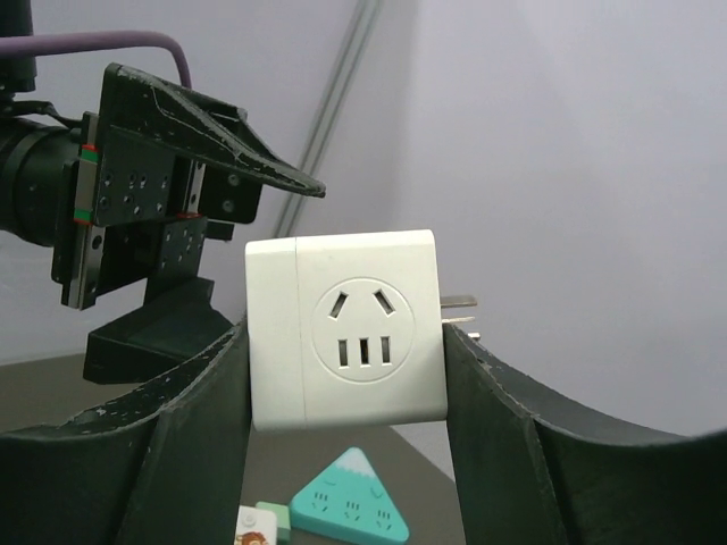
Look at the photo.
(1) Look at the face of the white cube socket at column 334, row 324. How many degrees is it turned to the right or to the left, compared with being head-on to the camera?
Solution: Right by 2°.
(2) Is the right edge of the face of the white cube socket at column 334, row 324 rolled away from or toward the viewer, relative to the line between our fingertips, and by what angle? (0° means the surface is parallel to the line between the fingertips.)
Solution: Away by 4°.
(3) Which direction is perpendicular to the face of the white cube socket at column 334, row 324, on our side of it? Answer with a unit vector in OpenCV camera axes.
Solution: (0.09, -0.09, -0.99)
